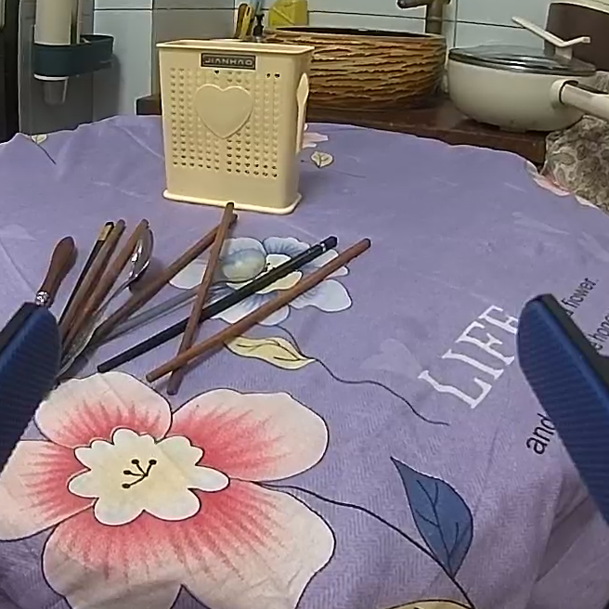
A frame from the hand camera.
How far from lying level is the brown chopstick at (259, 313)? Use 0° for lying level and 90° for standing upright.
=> 1°
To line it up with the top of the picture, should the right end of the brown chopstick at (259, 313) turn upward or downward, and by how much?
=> turn it 32° downward
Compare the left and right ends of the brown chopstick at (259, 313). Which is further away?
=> the right end
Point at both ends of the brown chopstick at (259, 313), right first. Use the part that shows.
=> (369, 241) and (147, 382)
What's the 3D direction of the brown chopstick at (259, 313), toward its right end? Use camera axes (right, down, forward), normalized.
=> (0.55, -0.39, 0.74)
